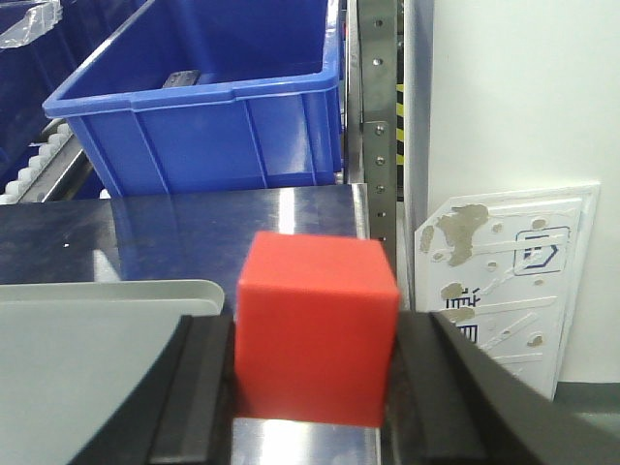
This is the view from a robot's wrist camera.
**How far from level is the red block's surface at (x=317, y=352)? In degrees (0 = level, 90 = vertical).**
77°

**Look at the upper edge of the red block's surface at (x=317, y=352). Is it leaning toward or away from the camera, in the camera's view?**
Toward

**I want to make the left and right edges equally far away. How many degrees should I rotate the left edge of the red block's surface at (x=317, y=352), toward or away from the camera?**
Turn it 2° away from the camera

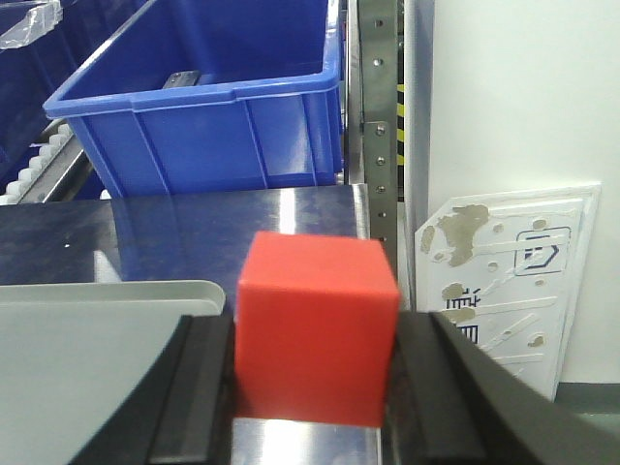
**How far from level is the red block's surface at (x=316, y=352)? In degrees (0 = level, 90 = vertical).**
84°

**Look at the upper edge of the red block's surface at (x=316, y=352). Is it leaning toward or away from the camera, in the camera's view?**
Toward

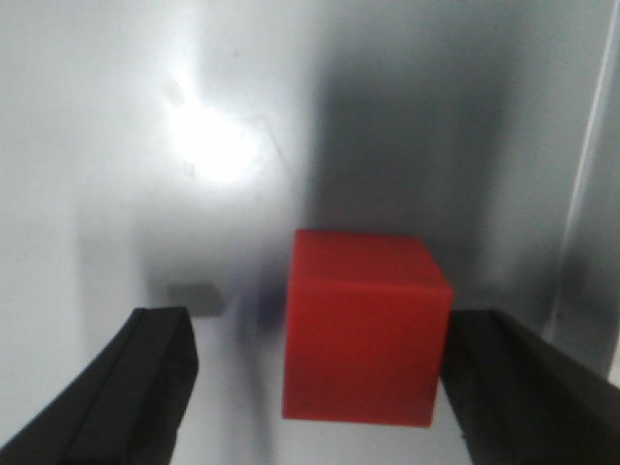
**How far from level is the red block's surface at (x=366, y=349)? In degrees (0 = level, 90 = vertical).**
5°

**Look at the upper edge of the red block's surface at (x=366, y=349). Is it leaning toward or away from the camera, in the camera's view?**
Toward

